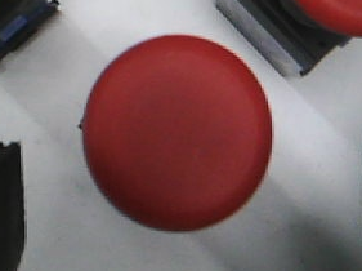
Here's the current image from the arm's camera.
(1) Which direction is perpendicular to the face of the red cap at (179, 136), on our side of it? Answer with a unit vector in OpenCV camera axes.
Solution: [0.07, 0.02, -1.00]
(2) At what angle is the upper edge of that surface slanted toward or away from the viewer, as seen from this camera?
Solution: 1° toward
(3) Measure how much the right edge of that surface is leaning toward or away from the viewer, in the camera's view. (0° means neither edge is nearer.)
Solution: 4° away
